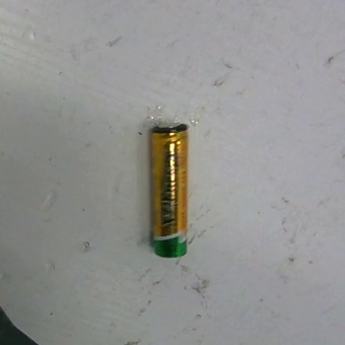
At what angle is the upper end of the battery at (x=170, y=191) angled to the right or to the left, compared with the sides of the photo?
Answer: 3 deg left
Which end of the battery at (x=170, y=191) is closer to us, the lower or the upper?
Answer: Upper
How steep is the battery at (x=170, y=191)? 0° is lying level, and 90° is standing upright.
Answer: 2 deg
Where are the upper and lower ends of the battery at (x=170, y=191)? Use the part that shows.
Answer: (x=166, y=125) and (x=173, y=257)
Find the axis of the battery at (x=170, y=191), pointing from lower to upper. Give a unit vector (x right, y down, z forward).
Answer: x=-0.07, y=-0.97, z=-0.22
